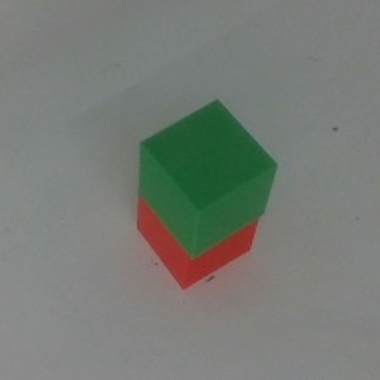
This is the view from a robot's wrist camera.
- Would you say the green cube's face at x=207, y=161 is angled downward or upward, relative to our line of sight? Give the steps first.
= Normal (right, down, forward): x=0.02, y=-0.48, z=-0.88
Result: up
